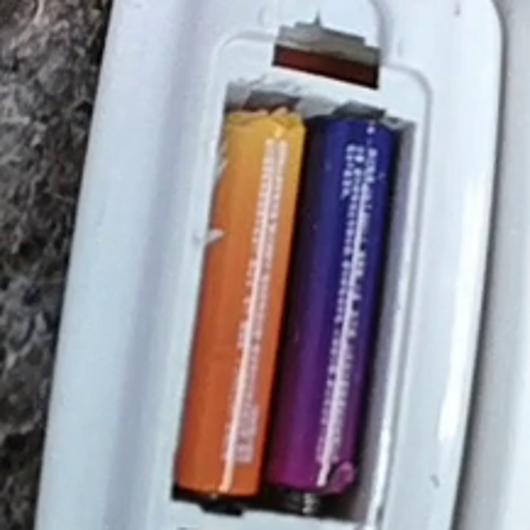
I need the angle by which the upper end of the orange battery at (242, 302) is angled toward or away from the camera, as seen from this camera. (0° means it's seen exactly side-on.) Away by 8 degrees.
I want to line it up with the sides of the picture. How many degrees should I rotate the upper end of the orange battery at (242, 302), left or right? Turn it left by 7 degrees.
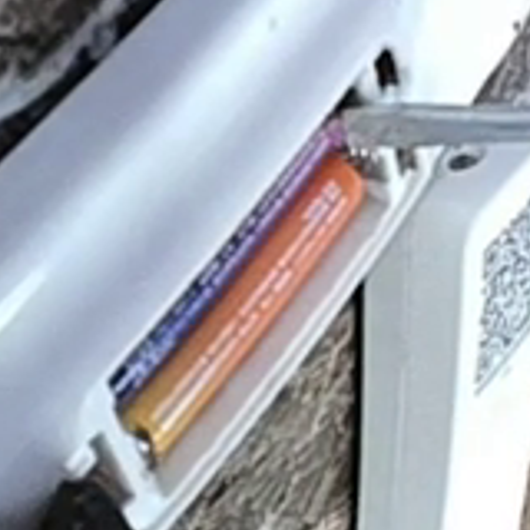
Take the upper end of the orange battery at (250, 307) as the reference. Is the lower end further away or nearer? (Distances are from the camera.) Nearer.
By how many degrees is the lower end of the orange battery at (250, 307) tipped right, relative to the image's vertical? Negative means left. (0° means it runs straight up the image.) -39
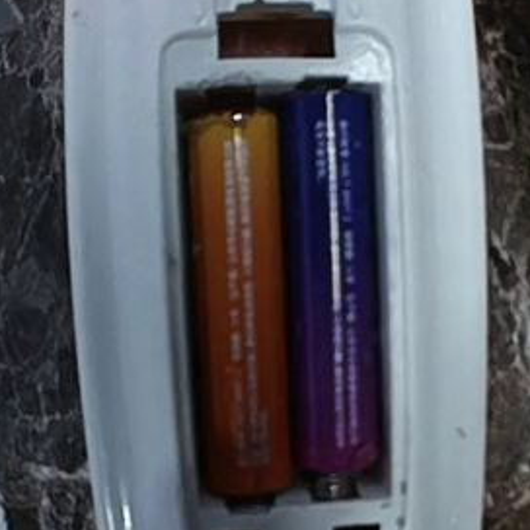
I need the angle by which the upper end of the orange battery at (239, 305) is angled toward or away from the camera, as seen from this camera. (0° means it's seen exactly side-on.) Toward by 6 degrees.
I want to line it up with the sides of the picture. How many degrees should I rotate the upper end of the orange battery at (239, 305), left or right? Turn it right by 3 degrees.
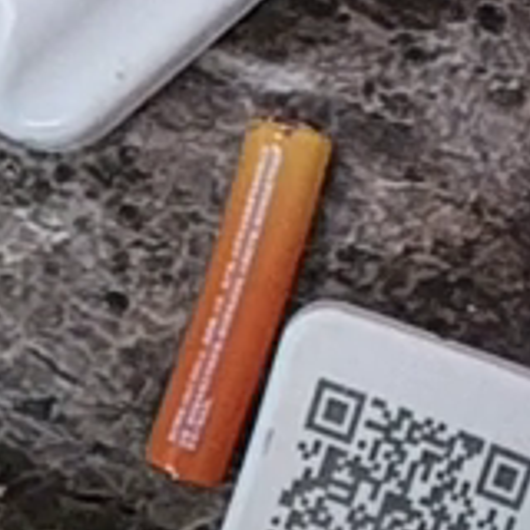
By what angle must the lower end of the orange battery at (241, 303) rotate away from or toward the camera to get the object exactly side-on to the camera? Turn it toward the camera by 4 degrees.
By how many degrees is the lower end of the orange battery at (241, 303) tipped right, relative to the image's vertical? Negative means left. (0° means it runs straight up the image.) -18
